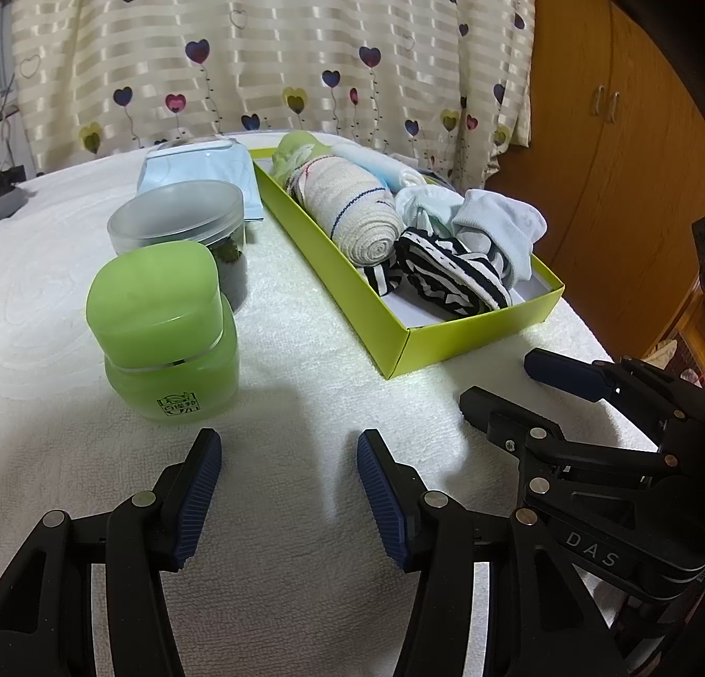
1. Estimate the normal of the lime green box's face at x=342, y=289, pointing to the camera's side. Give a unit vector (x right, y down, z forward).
x=-0.88, y=0.26, z=-0.41
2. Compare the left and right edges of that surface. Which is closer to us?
the right edge
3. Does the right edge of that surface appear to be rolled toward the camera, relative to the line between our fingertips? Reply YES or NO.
YES
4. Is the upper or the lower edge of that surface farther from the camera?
the lower edge
